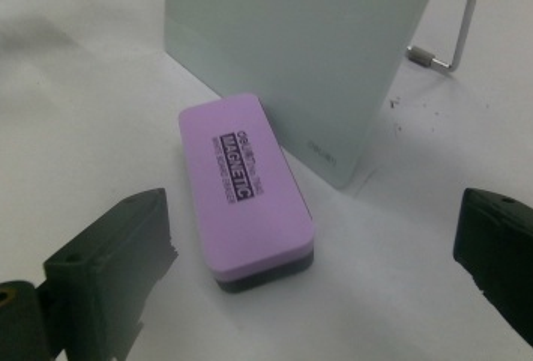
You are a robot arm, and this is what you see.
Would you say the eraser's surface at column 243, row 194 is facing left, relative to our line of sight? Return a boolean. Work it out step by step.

Normal (right, down, forward): (-0.11, -0.59, -0.80)
Result: True

